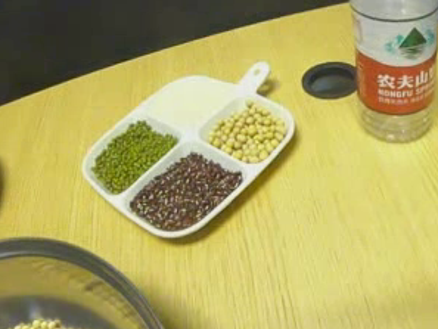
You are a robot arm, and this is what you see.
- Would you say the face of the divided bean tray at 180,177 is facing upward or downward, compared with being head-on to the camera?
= Up.
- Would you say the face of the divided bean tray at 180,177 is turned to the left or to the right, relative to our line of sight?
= Left.
